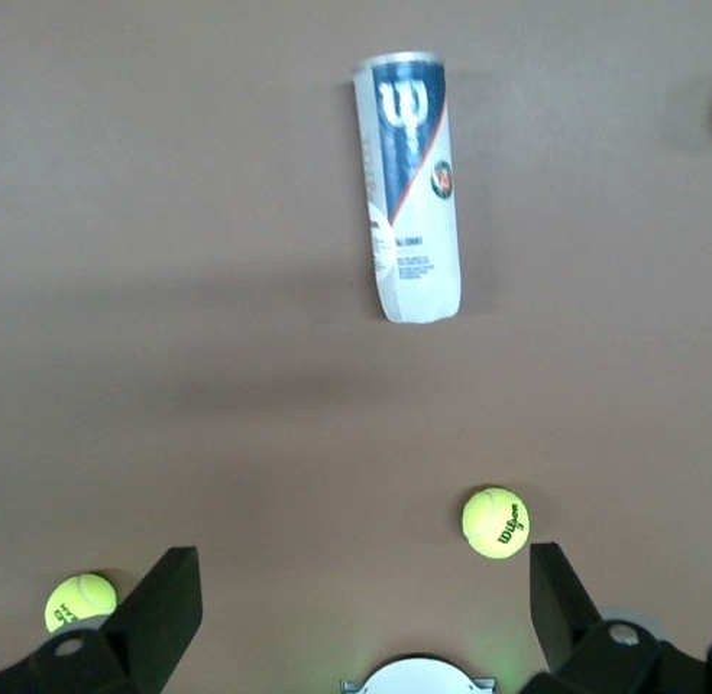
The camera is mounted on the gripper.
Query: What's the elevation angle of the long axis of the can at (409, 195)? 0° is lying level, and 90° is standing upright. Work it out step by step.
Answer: Ends: lower (421, 323); upper (395, 53)
Axis, upper to lower (right, down, forward): (0.13, 0.96, 0.26)
Up: (-0.09, 0.27, -0.96)
Result: 0°
